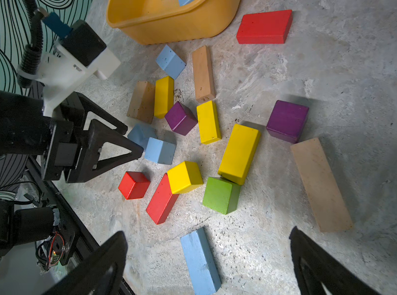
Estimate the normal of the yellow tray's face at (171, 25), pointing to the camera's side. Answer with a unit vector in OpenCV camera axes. (-0.20, 0.98, 0.07)
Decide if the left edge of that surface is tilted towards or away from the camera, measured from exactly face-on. Away from the camera
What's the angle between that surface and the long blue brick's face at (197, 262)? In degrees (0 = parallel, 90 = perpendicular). 83°
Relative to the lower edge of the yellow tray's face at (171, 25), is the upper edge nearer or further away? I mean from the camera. Nearer
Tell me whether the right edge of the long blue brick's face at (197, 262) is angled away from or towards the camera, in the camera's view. Towards the camera
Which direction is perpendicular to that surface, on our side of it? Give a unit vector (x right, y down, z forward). (-0.52, -0.16, -0.84)
